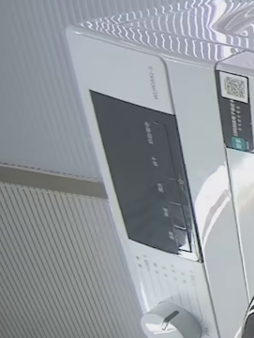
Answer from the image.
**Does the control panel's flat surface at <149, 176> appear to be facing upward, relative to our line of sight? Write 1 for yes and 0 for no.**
0

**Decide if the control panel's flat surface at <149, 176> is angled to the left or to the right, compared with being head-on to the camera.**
to the left

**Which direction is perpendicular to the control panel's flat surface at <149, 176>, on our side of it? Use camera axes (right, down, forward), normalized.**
x=-0.65, y=0.41, z=-0.63

